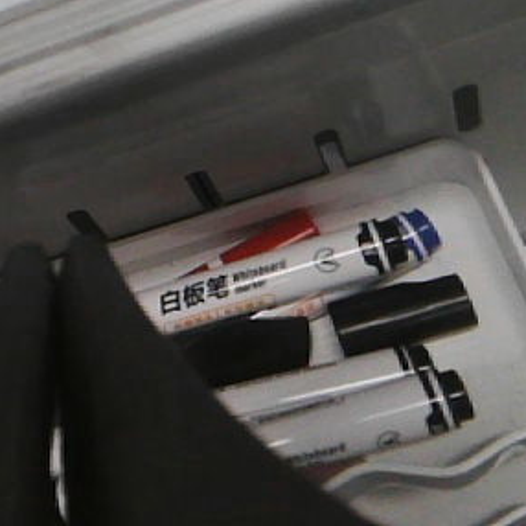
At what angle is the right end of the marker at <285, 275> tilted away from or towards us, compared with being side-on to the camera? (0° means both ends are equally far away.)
0°
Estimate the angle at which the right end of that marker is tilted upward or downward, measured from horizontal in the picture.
16° upward
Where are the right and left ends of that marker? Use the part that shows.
<436, 231> and <143, 318>
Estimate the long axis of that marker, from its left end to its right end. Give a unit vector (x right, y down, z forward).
[0.95, -0.31, -0.01]
